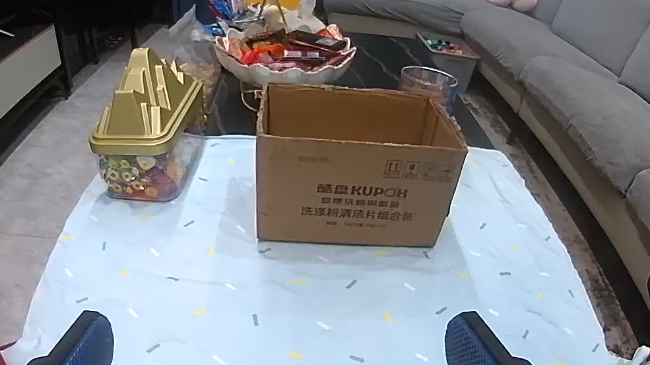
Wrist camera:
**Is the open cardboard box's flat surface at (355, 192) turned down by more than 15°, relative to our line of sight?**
Yes

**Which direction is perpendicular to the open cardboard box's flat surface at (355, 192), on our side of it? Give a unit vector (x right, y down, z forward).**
[0.04, 0.60, -0.80]

